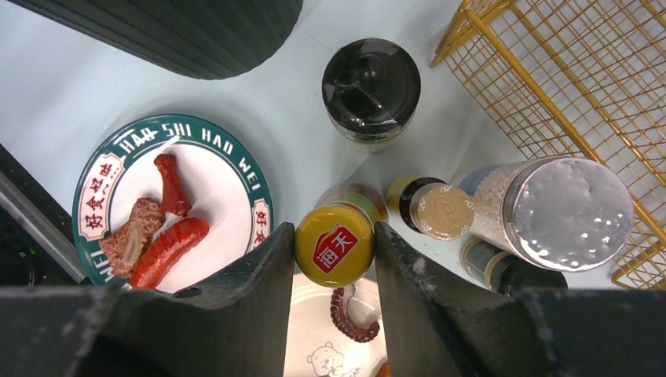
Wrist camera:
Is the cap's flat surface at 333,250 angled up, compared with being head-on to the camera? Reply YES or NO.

NO

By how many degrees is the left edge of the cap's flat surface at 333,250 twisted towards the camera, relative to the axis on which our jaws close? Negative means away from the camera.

-3

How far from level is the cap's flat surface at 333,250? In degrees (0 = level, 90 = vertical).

6 degrees

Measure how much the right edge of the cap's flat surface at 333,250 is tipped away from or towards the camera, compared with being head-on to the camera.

Towards by 3 degrees

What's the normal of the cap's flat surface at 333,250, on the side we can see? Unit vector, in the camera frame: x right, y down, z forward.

x=-0.06, y=0.10, z=-0.99

